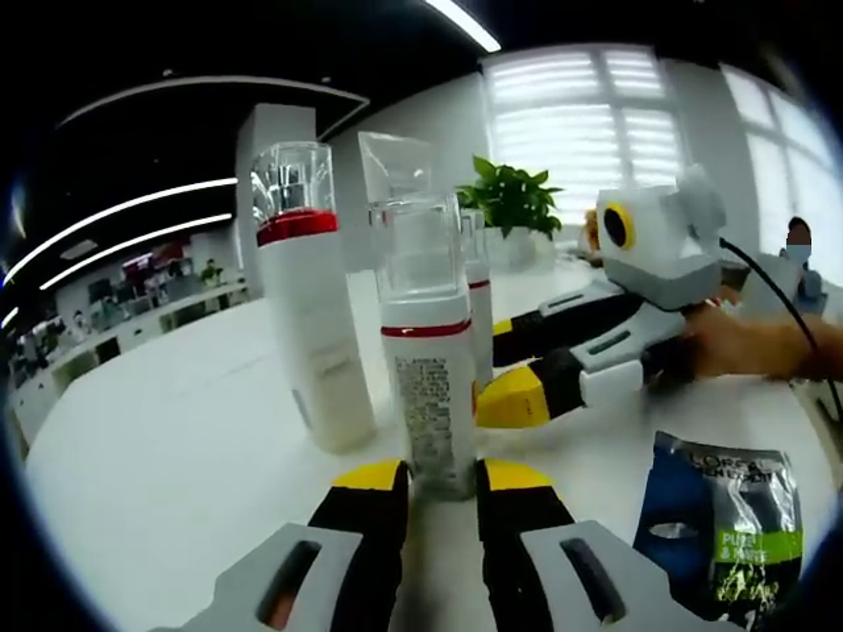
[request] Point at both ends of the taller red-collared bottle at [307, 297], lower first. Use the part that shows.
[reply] [353, 448] and [287, 142]
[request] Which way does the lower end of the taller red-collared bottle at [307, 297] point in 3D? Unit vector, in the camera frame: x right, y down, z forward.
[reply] (0.16, 0.96, 0.23)
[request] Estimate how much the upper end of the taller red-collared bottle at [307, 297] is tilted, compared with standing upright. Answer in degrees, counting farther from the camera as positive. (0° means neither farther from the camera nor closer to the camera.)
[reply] 4
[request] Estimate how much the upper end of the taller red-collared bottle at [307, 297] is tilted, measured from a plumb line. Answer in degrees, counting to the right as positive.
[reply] -2
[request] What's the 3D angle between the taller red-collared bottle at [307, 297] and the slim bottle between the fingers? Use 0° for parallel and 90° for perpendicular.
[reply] 4°
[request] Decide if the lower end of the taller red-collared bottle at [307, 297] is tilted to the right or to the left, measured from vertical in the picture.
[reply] right
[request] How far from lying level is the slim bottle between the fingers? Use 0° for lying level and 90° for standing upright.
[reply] 89°
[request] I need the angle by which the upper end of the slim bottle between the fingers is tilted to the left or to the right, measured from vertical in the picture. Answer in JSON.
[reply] {"direction": "left", "degrees": 6}
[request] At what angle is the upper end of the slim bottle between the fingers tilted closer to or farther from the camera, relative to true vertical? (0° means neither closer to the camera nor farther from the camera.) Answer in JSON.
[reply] {"direction": "farther", "degrees": 1}
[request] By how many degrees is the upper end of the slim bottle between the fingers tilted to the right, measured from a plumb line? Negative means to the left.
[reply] 0
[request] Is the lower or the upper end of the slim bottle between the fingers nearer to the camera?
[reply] upper
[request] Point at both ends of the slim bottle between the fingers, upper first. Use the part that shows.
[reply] [414, 194] and [445, 501]
